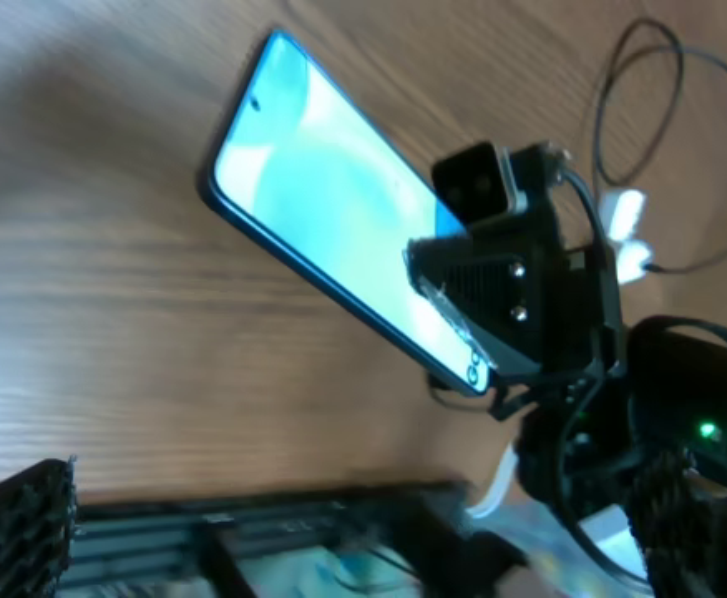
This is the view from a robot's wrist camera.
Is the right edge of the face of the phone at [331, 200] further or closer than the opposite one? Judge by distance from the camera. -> further
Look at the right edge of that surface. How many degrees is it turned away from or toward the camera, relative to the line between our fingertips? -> away by 45 degrees
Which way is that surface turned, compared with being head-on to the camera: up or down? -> up
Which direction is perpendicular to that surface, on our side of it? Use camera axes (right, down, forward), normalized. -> x=0.74, y=-0.12, z=-0.67
